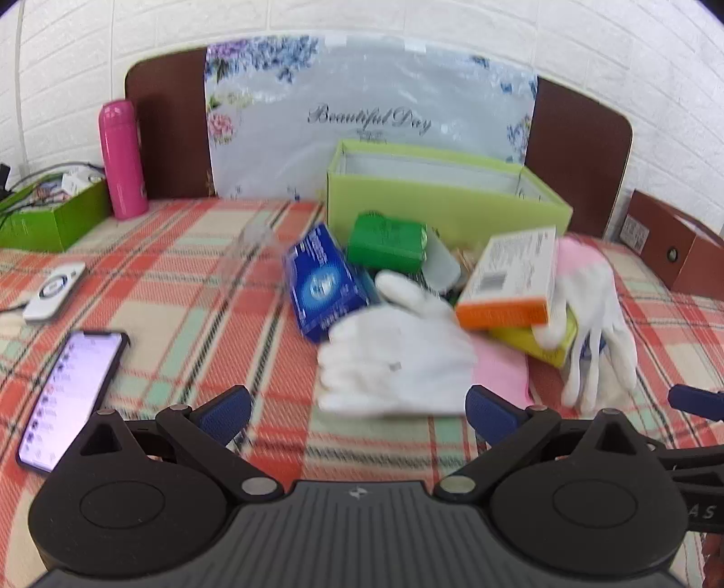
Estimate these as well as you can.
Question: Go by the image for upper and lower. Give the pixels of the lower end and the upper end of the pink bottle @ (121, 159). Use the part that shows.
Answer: (131, 218) and (115, 100)

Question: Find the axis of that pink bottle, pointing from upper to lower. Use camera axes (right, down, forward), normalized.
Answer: [-0.05, 0.84, 0.54]

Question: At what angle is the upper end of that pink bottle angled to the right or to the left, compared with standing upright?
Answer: 3° to the right.

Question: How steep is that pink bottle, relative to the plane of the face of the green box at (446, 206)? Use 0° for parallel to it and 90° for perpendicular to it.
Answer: 6°.

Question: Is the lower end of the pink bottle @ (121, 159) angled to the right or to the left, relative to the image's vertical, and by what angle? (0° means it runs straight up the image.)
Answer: 7° to the right.

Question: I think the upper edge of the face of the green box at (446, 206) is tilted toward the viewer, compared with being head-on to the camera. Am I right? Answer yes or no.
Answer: Yes.

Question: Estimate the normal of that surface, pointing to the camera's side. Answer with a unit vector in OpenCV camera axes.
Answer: [-0.03, 0.63, -0.78]

